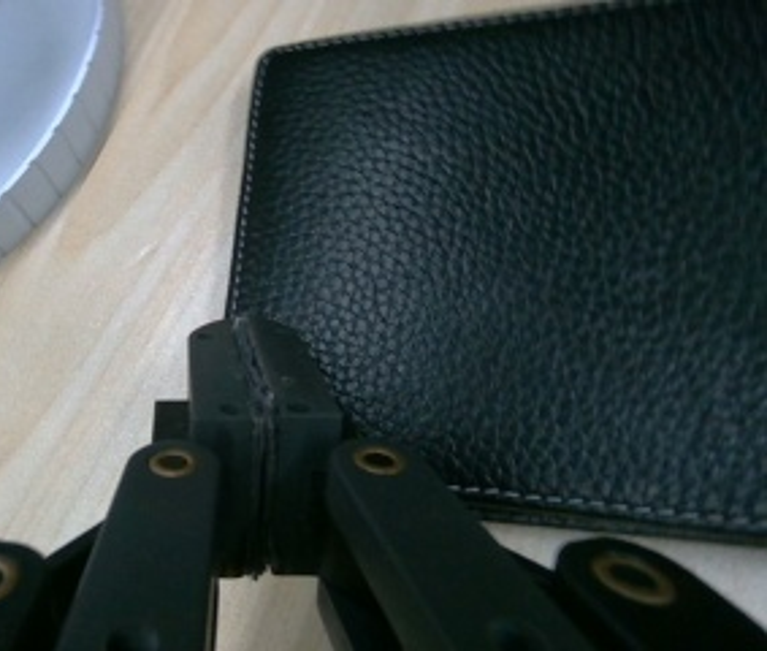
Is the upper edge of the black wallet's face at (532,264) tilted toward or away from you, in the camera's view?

Away from me

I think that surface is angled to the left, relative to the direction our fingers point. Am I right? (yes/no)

Yes

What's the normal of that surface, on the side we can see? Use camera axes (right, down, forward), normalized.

(-0.01, -0.22, -0.98)

